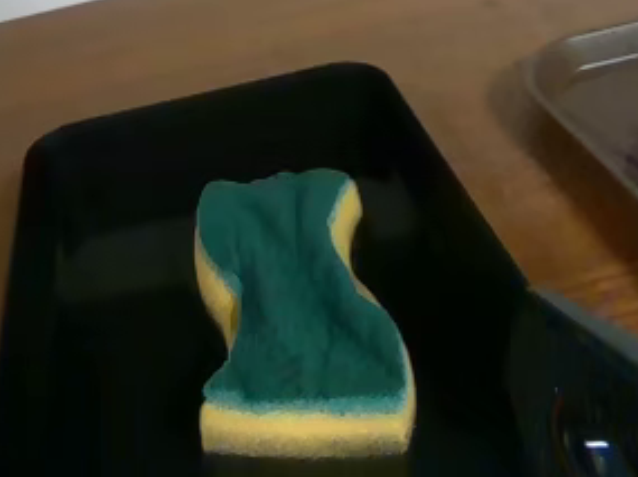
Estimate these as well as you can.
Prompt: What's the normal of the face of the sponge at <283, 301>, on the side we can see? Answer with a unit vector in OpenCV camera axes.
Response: x=-0.09, y=-0.70, z=-0.70

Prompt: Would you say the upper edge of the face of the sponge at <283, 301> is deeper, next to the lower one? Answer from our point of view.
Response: yep

